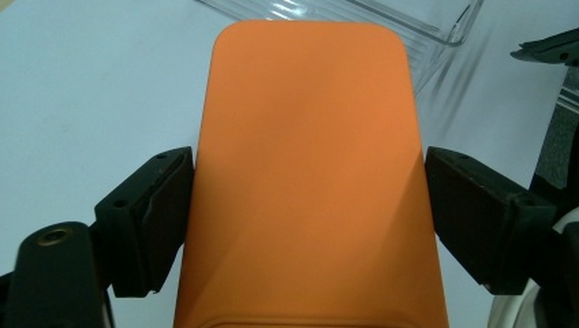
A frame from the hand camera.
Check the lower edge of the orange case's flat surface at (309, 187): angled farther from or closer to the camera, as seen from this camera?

closer to the camera

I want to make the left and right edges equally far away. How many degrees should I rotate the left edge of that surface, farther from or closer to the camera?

turn it 6° farther from the camera

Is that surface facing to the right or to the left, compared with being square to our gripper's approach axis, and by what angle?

3° to the right

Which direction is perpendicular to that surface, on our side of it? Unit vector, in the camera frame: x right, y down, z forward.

[0.04, -0.35, -0.93]

